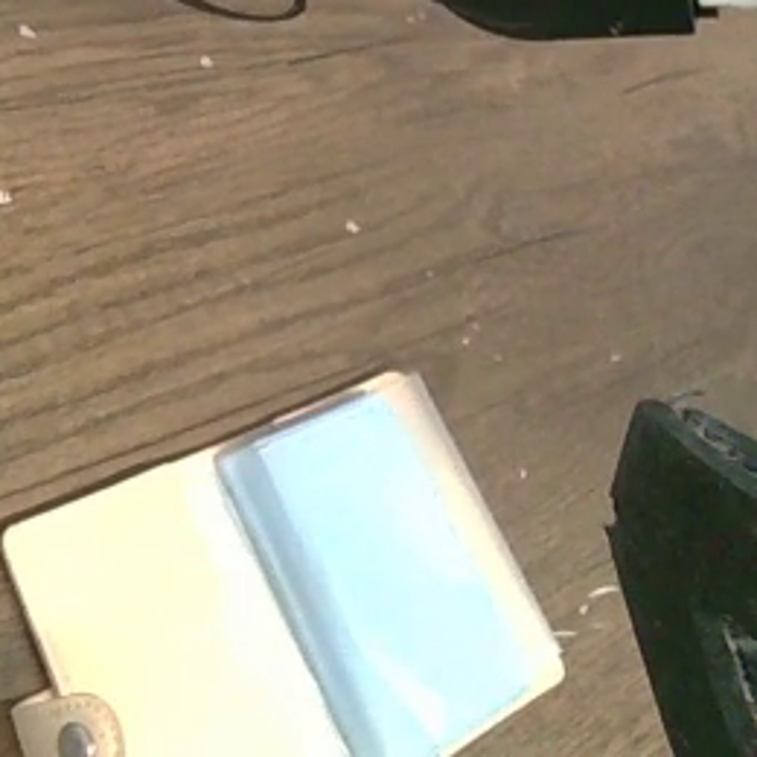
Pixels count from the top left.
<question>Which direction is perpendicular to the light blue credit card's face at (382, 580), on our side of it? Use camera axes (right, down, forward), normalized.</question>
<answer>(0.53, -0.31, -0.79)</answer>
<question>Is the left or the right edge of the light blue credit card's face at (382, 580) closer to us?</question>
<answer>Left.</answer>
